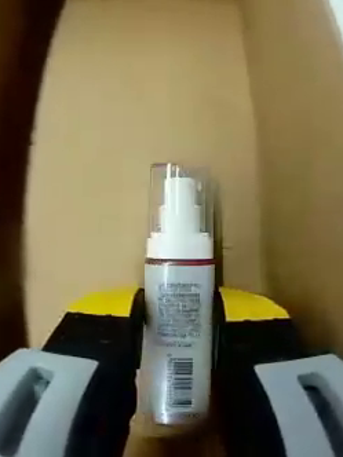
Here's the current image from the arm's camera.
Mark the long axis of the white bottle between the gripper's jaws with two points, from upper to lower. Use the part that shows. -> (x=182, y=164) and (x=172, y=427)
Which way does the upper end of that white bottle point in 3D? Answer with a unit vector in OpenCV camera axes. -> (0.05, -0.97, 0.24)
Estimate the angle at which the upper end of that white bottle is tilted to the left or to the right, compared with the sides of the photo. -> Right by 2°
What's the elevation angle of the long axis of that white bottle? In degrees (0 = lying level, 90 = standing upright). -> 13°
